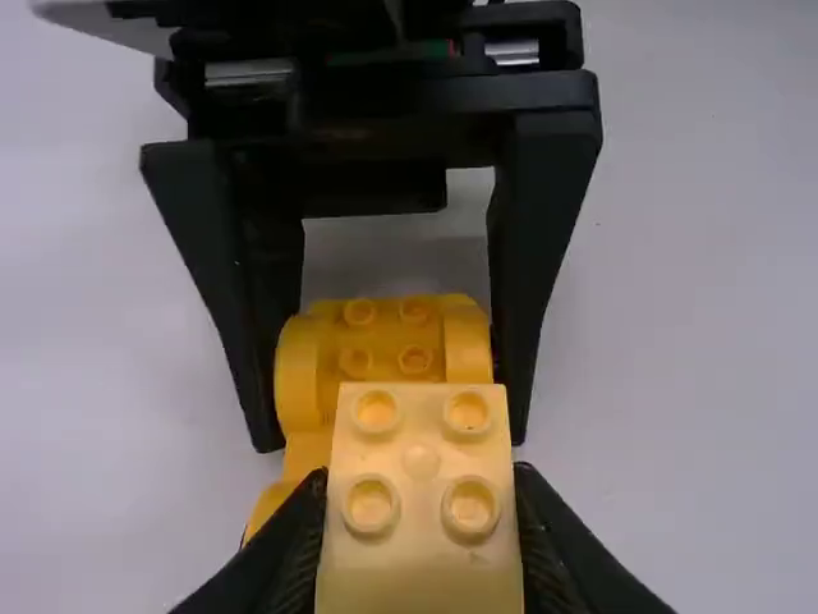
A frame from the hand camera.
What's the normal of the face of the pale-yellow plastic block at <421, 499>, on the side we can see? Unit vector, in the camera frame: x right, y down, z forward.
[-0.04, -0.57, -0.82]
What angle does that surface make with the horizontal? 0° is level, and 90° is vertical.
2 deg.
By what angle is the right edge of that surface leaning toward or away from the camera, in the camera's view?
1 deg toward.
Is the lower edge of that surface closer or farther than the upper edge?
Closer.
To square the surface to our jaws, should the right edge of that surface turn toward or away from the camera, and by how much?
Turn it 1 deg away from the camera.
